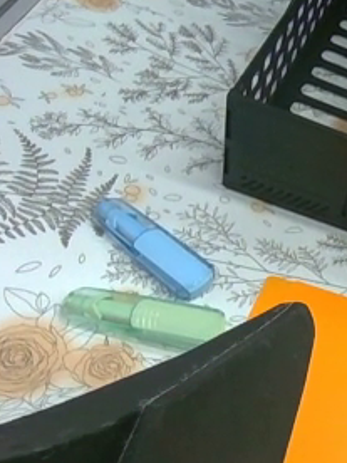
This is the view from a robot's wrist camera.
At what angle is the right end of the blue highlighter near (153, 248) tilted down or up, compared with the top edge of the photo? 40° down
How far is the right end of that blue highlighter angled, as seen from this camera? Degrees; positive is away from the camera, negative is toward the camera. -28
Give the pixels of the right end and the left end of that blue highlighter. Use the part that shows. (205, 291) and (98, 203)
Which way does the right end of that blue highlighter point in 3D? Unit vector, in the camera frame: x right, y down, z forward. x=0.65, y=0.59, z=-0.47
